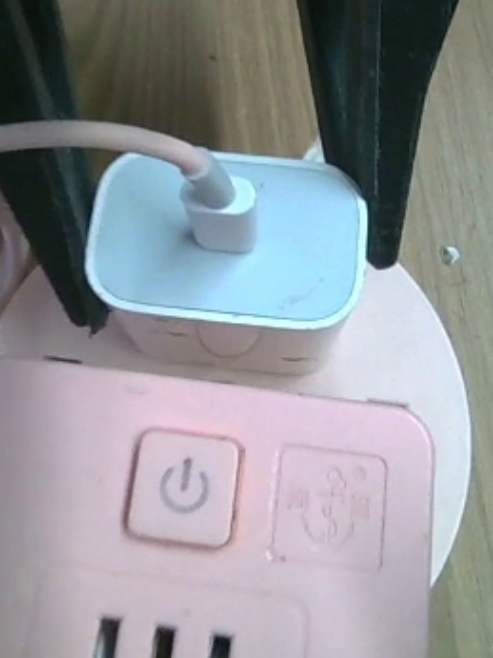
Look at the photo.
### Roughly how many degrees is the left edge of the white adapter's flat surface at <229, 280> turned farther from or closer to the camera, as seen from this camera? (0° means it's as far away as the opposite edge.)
0 degrees

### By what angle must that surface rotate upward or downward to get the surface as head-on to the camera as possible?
turn it down by 14 degrees

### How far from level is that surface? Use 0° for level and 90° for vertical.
2 degrees

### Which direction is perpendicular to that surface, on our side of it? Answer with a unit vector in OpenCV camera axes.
(0.02, -0.19, -0.98)

